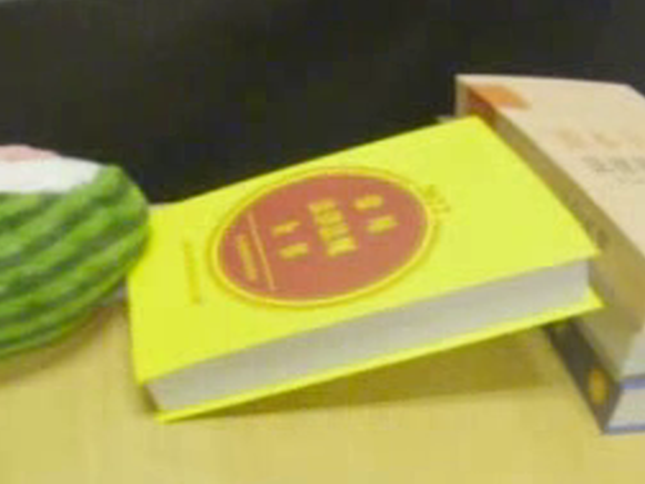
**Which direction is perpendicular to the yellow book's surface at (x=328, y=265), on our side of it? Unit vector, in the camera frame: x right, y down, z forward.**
[-0.29, -0.76, -0.58]

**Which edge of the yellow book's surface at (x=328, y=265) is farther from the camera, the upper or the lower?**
Upper.

